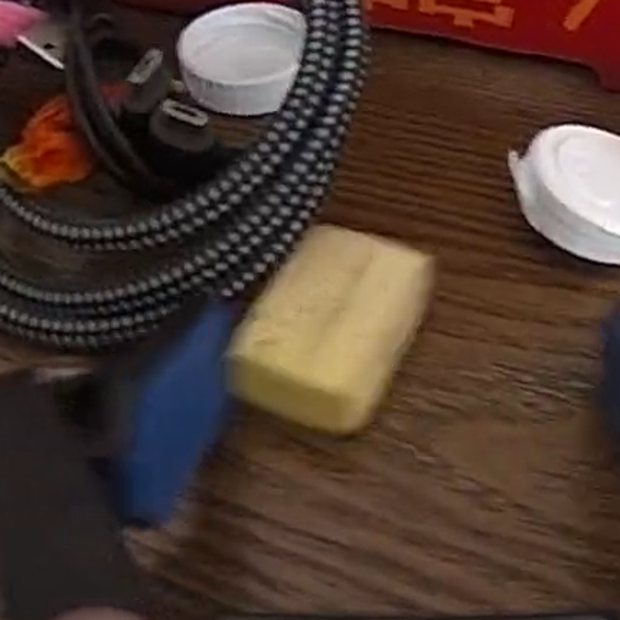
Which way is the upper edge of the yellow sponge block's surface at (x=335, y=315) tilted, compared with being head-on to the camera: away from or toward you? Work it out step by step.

Normal (right, down, forward): x=0.02, y=-0.62, z=-0.78
Result: Away

